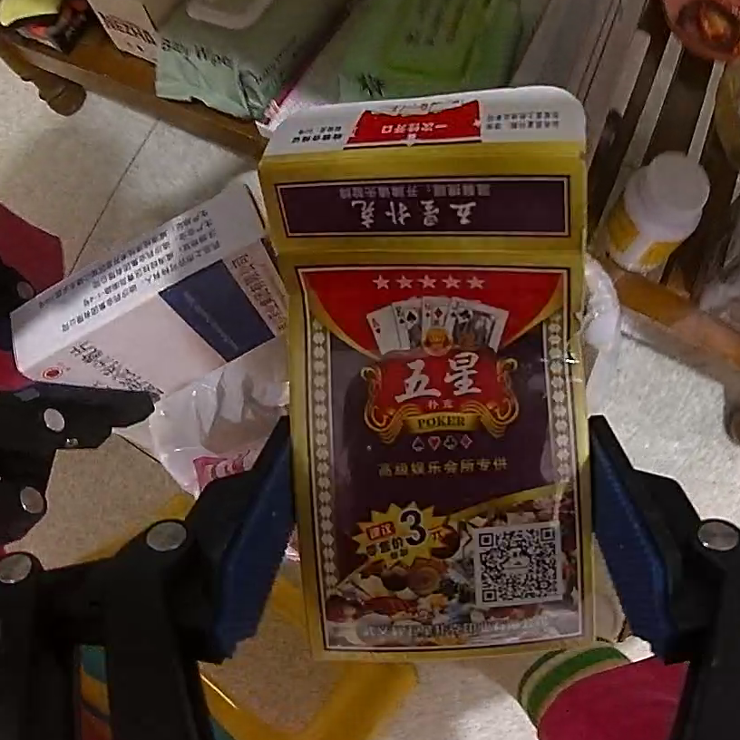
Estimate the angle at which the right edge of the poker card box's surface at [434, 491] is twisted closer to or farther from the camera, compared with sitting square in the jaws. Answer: closer by 2 deg
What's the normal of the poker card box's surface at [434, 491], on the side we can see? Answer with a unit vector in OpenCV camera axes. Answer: [-0.16, -0.10, -0.98]
